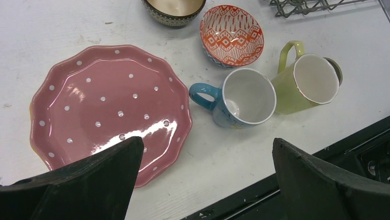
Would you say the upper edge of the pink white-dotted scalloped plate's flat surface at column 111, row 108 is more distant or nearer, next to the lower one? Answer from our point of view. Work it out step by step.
Normal (right, down, forward): [0.15, -0.24, -0.96]
Result: more distant
